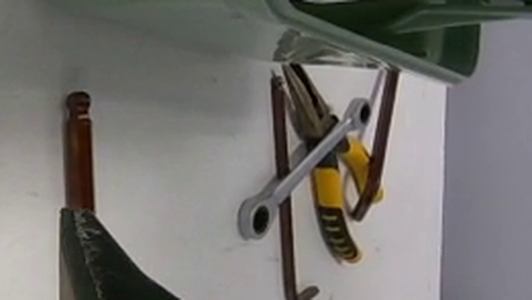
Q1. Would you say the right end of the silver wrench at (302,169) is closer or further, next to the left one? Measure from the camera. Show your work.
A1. Ends: right (369,103); left (238,232)
Axis, left to right (right, down, forward): (0.52, -0.49, 0.70)
Result: further

